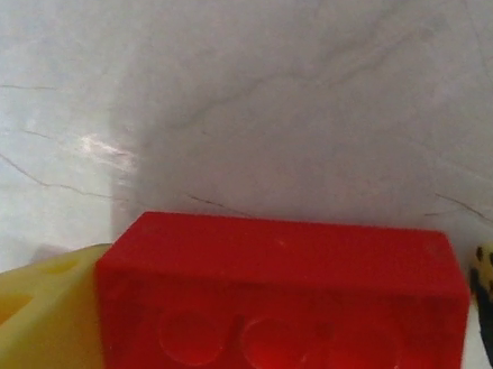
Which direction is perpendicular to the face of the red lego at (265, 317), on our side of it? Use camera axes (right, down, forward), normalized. (-0.23, 0.33, -0.92)
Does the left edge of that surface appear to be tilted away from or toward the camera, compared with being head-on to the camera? Away
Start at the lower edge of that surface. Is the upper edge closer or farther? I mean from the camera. Closer
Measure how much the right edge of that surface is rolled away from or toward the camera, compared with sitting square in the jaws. Toward by 7 degrees
